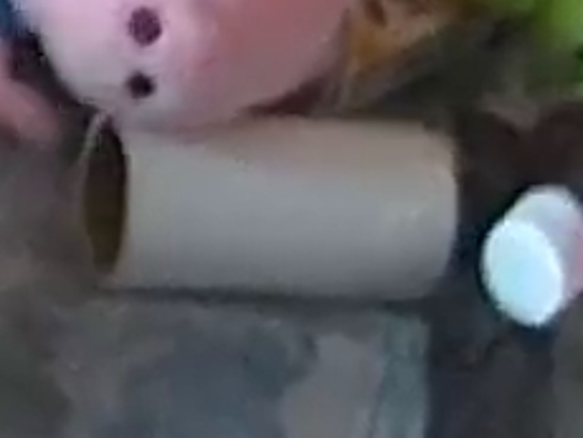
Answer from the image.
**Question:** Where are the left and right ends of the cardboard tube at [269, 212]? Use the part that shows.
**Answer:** [76, 208] and [460, 216]

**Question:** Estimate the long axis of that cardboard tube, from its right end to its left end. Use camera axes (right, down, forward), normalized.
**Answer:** [-0.89, -0.02, -0.46]

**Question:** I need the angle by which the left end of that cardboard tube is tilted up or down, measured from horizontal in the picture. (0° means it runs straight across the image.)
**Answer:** Up by 1°

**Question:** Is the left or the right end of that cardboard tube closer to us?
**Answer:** Left

